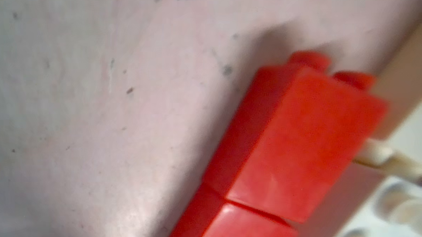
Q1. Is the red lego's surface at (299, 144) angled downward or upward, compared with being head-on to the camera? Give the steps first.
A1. Normal (right, down, forward): (0.50, 0.19, -0.84)
Result: down

